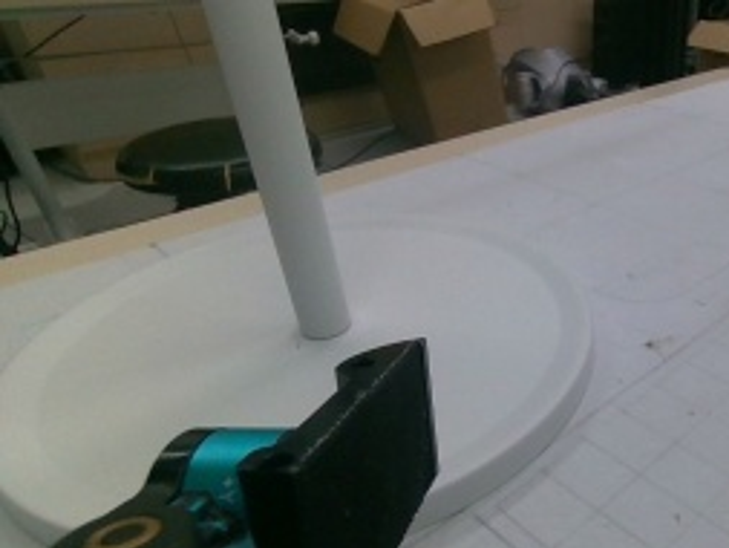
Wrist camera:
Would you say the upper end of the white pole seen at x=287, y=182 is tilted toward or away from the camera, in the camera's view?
Toward the camera.
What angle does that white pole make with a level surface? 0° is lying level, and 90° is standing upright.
88°.
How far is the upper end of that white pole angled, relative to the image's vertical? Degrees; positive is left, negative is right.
14
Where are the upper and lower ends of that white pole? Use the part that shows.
x=243, y=1 and x=325, y=338
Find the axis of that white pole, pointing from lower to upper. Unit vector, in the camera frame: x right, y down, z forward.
x=-0.14, y=-0.88, z=-0.44
